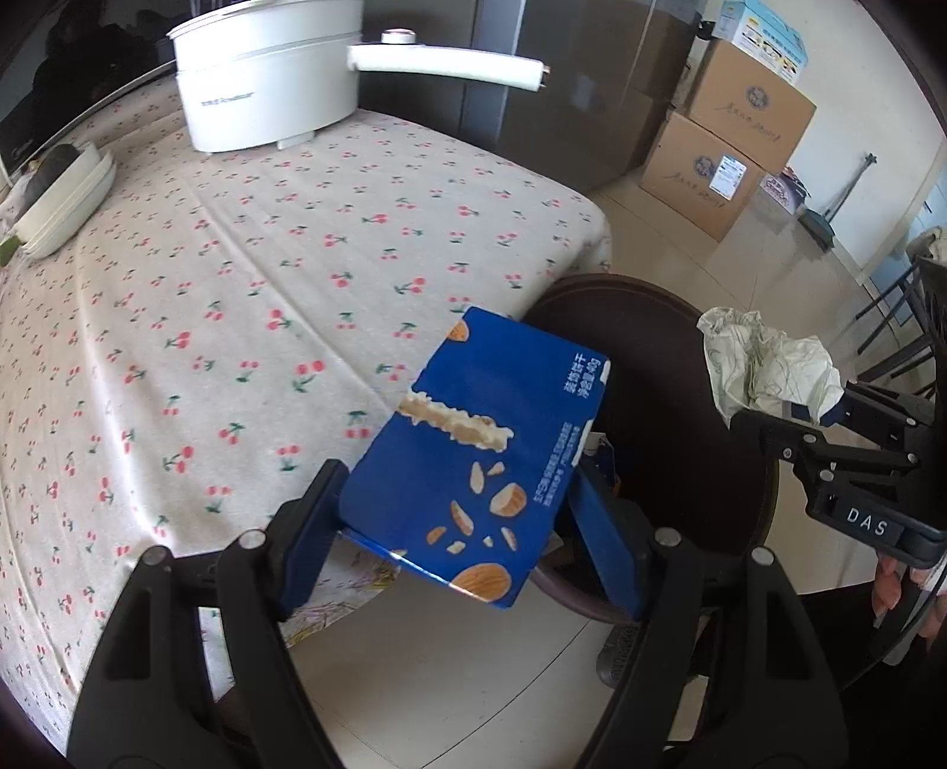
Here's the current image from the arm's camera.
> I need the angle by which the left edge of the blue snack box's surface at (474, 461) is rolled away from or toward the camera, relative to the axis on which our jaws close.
away from the camera by 4°
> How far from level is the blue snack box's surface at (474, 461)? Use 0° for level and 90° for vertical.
9°
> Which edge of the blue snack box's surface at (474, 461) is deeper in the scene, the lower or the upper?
the upper edge
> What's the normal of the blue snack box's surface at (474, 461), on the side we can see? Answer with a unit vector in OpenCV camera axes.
(-0.02, -0.52, -0.85)
